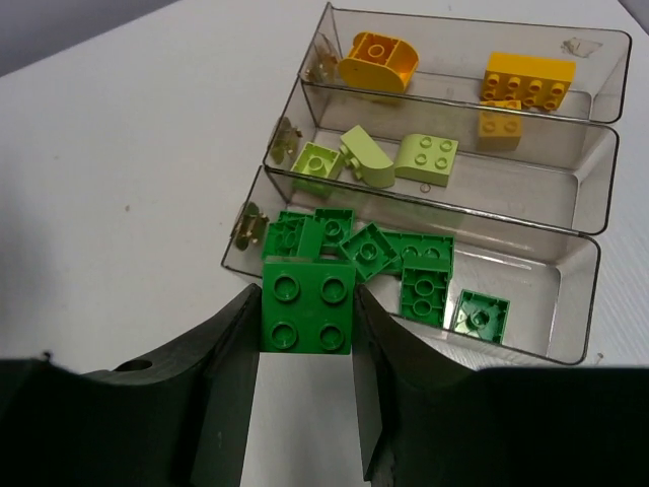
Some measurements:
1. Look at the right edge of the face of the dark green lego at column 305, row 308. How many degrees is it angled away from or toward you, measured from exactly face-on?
Toward by 3 deg.
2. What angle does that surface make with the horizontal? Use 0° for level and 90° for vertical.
25 deg.
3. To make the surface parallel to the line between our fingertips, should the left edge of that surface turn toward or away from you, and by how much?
0 deg.
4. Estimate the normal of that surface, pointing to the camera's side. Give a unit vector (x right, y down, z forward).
[0.00, 0.04, -1.00]
